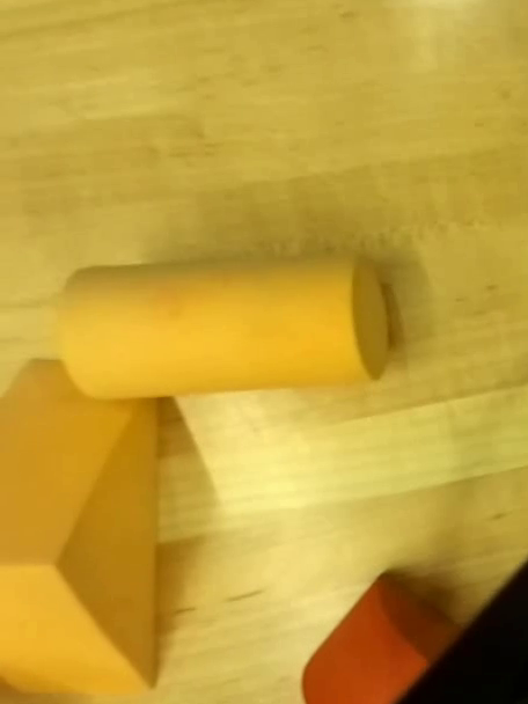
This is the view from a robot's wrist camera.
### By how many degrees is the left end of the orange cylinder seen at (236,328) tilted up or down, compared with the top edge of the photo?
5 deg down

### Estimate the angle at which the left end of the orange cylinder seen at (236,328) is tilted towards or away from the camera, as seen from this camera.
23 deg away from the camera

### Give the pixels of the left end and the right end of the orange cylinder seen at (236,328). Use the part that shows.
(59,343) and (387,315)

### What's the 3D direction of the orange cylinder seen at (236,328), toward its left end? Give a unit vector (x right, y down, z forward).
[-0.93, 0.10, 0.36]

